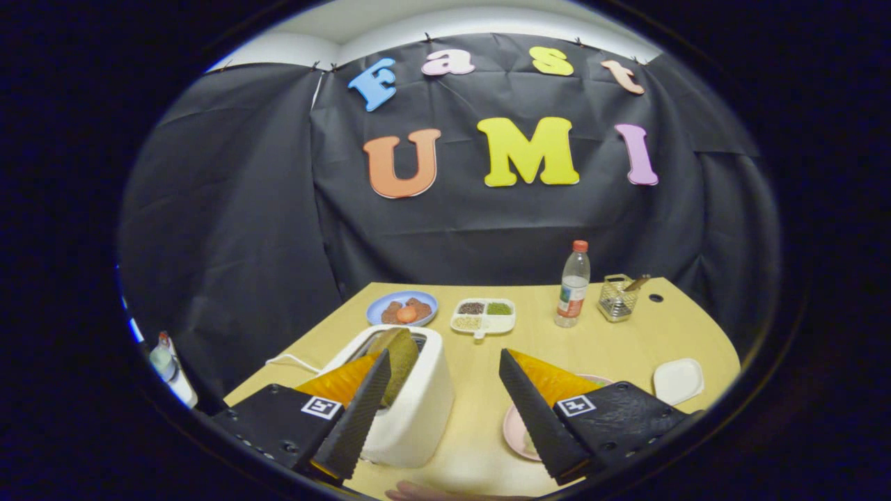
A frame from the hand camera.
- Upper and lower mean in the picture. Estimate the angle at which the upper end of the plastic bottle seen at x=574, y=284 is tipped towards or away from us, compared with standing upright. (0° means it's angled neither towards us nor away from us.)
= 11° away from us.
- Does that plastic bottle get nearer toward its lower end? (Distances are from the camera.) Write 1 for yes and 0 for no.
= 0
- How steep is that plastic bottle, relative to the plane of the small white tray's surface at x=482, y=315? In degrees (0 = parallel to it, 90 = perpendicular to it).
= 79°.
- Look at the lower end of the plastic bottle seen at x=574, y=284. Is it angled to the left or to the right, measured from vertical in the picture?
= To the left.
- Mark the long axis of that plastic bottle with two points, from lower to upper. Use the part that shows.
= x=565, y=327 and x=579, y=240
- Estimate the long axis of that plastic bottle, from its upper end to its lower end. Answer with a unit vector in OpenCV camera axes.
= (0.01, 0.99, 0.15)
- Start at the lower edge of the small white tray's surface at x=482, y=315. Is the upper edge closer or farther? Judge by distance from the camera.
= Farther.
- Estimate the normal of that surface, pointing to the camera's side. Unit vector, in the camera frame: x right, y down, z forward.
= (-0.11, -0.95, -0.30)
